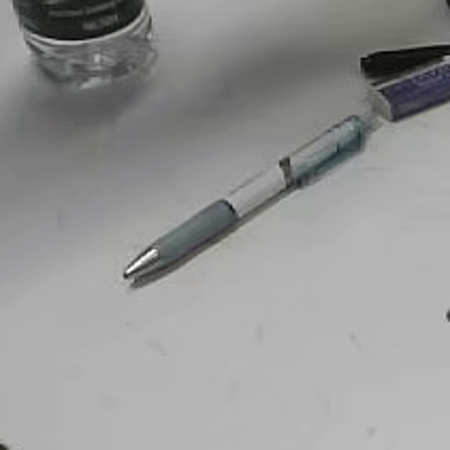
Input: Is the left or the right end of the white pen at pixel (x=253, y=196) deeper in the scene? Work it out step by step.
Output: Ends: right (x=375, y=118); left (x=124, y=278)
Axis, left to right (right, down, forward): (0.76, -0.53, 0.38)
Result: right
